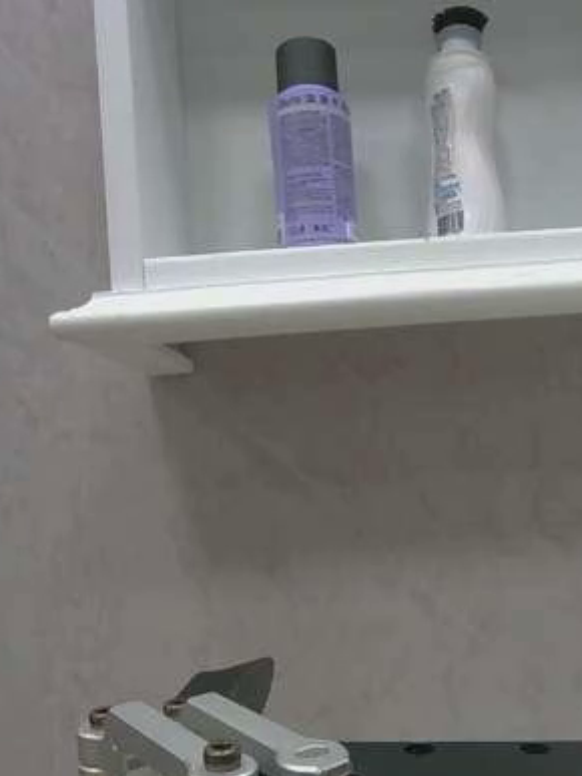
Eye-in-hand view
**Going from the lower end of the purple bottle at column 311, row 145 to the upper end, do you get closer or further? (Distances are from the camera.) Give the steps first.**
Ends: upper column 303, row 37; lower column 318, row 245
Axis, lower to upper (right, down, forward): (-0.06, -0.98, 0.19)
Result: further

